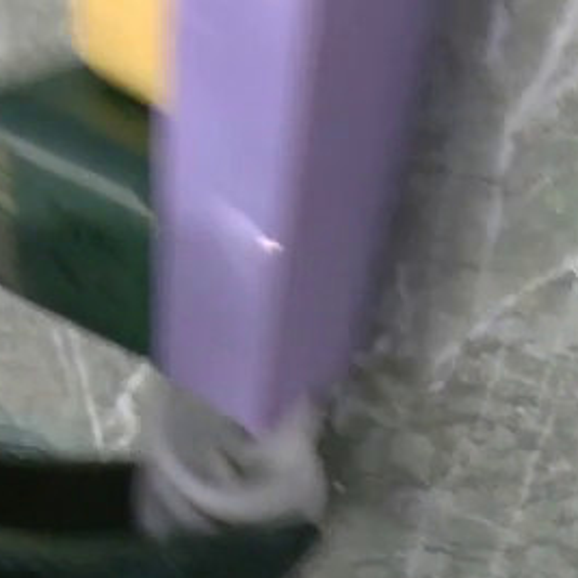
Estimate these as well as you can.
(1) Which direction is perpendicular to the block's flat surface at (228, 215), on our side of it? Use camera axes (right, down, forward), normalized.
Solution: [-0.56, 0.42, -0.72]
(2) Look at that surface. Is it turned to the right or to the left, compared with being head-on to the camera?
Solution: Left
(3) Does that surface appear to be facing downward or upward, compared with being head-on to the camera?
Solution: Down
